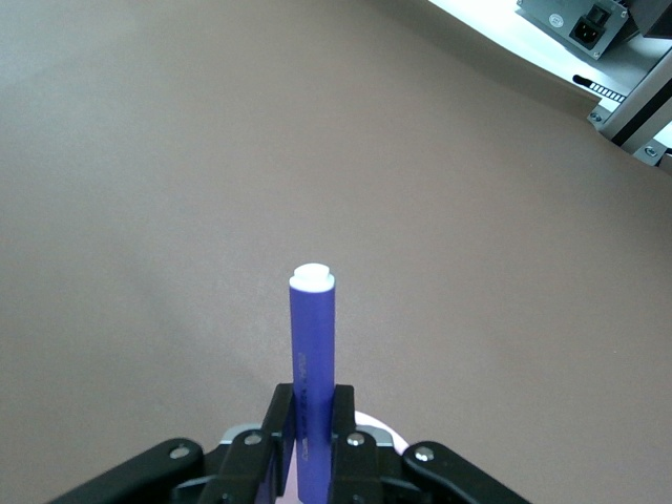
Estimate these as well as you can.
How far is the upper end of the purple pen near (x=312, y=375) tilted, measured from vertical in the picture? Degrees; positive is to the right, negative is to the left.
-1
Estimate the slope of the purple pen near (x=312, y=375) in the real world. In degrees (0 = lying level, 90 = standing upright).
47 degrees
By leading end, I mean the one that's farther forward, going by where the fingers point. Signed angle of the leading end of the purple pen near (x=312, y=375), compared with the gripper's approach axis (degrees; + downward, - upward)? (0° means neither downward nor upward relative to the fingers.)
75
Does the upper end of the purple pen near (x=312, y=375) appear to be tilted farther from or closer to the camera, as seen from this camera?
closer
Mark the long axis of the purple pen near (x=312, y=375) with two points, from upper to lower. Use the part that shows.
(x=311, y=264) and (x=314, y=503)
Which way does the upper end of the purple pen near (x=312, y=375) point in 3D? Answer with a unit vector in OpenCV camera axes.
x=0.01, y=-0.94, z=-0.33
